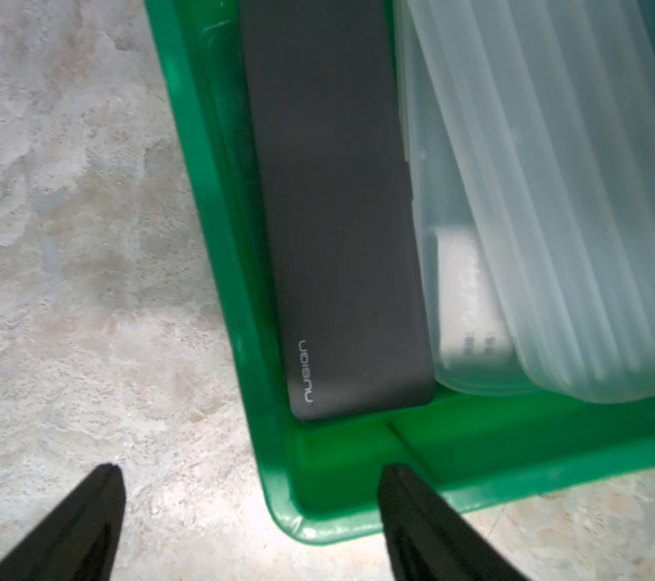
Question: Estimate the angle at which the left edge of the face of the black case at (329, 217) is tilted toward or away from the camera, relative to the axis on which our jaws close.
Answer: away from the camera by 3°

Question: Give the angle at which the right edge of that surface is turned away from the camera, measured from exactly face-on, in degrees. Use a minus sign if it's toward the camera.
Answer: 10

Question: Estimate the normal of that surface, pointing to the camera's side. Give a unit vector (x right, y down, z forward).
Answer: (0.16, -0.04, -0.99)

